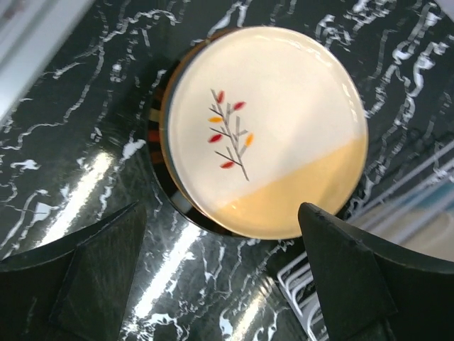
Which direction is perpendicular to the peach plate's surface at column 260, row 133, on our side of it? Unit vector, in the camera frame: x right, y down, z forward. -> [0.23, 0.04, -0.97]
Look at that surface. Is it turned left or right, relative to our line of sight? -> right
